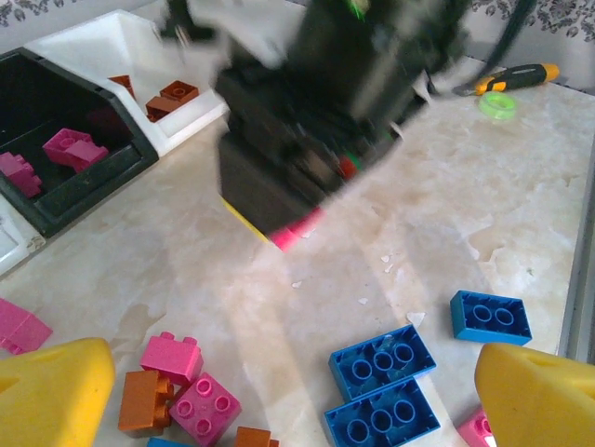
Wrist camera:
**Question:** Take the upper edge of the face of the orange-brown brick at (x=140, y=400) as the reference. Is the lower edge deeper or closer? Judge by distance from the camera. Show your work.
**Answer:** Normal (right, down, forward): [0.07, -0.61, -0.79]
Result: closer

